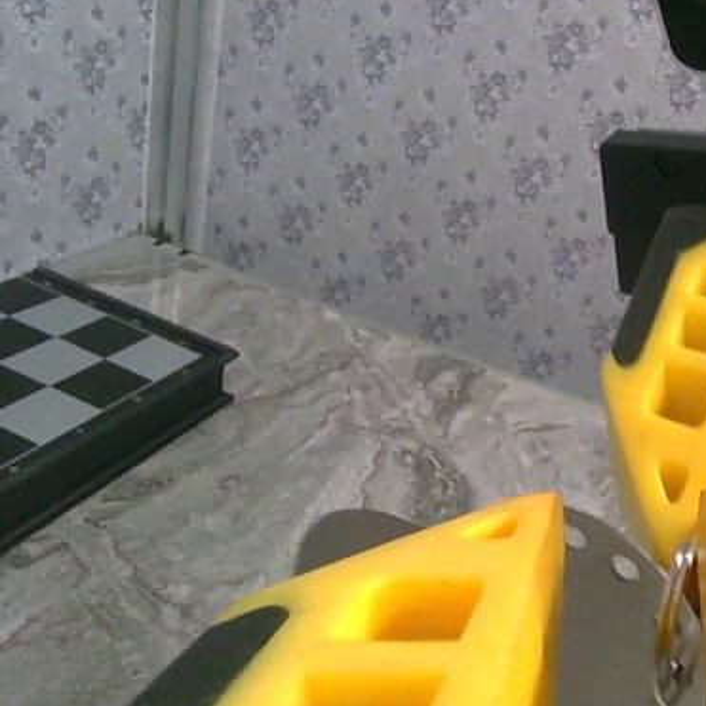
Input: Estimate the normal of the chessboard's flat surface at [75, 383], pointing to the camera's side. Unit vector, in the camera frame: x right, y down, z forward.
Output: x=0.13, y=-0.83, z=-0.55
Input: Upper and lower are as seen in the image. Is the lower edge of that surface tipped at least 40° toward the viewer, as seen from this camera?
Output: yes
